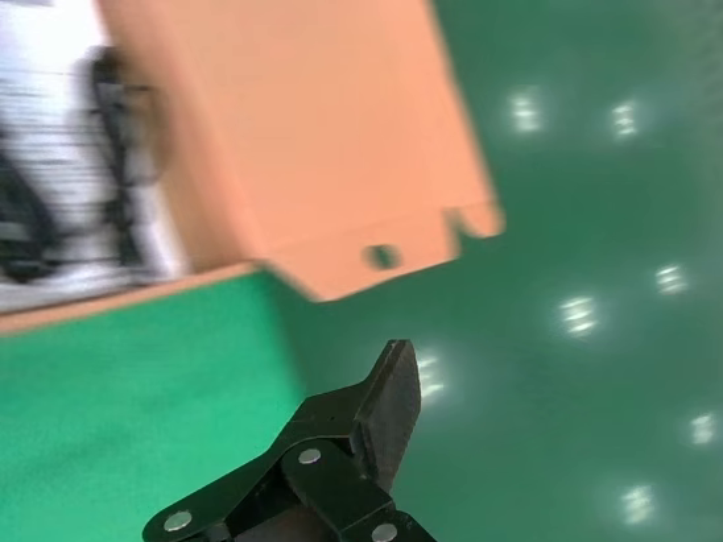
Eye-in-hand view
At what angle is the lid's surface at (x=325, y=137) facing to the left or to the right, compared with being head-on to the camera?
Right by 28 degrees.
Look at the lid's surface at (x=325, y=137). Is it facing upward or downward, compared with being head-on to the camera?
Up.
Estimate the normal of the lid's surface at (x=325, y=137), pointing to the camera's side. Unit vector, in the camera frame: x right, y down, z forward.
[0.48, -0.14, -0.87]
